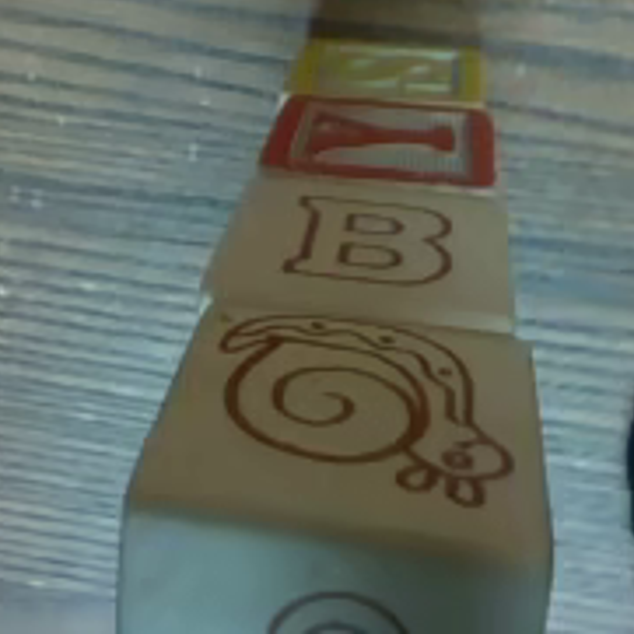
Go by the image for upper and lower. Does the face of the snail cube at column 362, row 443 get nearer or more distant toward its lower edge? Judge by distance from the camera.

nearer

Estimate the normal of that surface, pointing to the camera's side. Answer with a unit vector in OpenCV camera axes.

x=0.04, y=-0.87, z=-0.49

